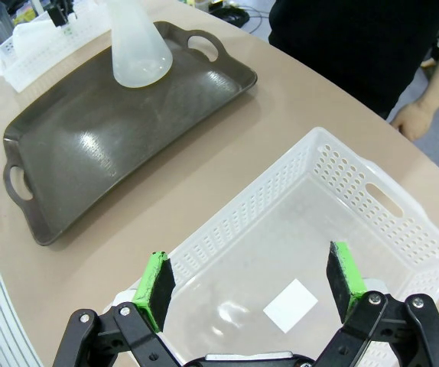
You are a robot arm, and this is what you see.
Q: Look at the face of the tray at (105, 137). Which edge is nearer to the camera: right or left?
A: Right
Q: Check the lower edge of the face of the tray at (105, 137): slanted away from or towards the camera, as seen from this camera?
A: Towards
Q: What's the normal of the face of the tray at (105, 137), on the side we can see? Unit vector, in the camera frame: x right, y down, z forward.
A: x=-0.08, y=-0.44, z=-0.89
